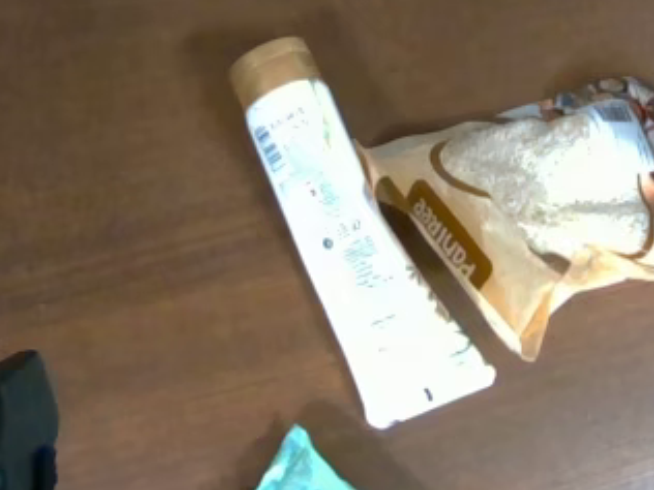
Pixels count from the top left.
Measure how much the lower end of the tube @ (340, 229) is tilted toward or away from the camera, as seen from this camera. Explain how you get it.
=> Ends: lower (426, 418); upper (258, 47)
Axis, upper to lower (right, down, forward): (0.41, 0.91, -0.05)
Result: 4° toward the camera
